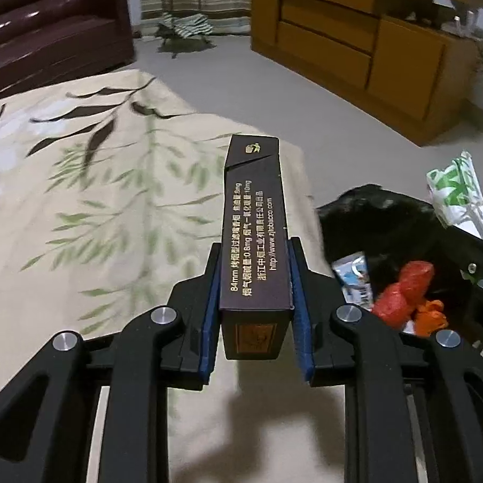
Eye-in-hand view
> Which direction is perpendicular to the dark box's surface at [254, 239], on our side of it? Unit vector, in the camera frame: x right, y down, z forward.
[-0.01, -0.60, -0.80]
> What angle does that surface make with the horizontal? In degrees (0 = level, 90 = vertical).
1 deg.
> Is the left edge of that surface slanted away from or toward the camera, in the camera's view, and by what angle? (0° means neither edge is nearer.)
Toward by 2 deg.
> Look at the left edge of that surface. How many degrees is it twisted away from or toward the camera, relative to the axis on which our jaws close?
0 deg.
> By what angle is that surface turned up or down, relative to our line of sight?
Up by 37 deg.
